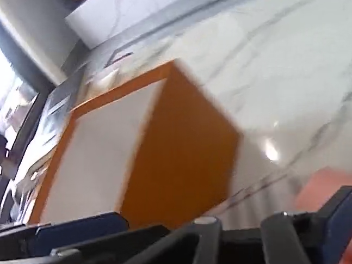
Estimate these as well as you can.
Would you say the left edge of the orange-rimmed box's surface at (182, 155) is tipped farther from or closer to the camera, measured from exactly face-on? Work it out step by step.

Normal (right, down, forward): [0.69, -0.21, -0.70]
Result: Closer.

